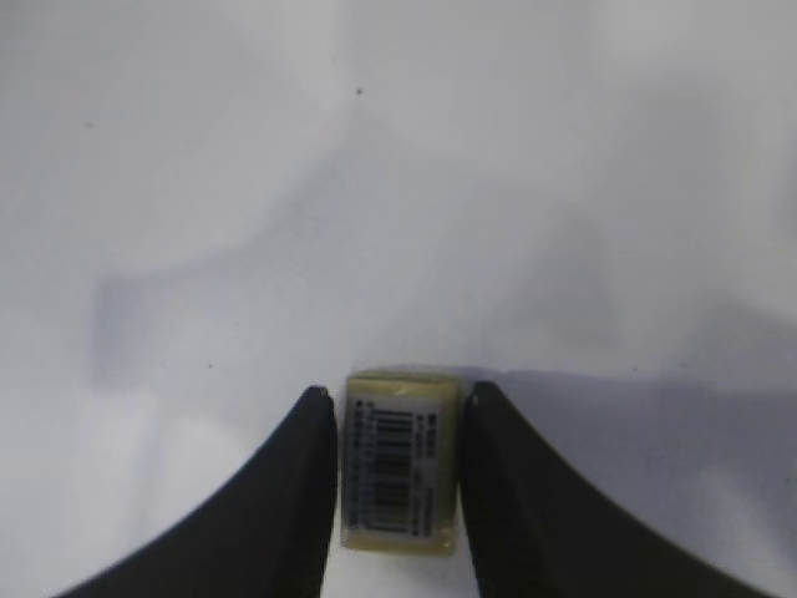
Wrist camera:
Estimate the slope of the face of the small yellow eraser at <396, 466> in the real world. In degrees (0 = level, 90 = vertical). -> 3°
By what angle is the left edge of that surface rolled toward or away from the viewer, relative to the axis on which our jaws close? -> away from the viewer by 9°
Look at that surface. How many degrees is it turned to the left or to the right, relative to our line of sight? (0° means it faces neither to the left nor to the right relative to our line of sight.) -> to the left by 8°
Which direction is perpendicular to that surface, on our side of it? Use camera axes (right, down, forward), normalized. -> x=-0.13, y=-0.01, z=-0.99
